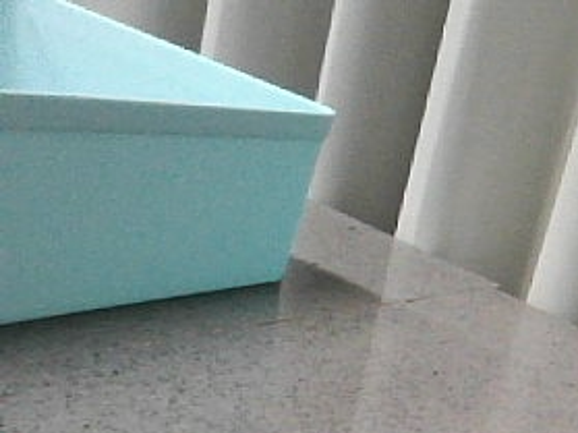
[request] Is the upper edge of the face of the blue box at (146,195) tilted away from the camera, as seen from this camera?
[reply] Nope.
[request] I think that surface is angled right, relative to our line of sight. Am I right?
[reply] Yep.
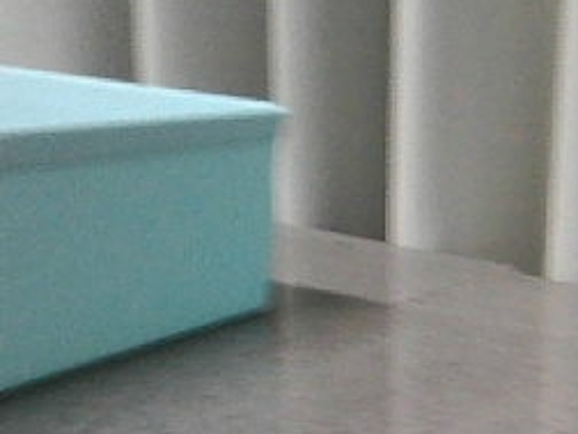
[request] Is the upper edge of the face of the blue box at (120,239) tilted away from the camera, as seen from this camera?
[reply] Nope.
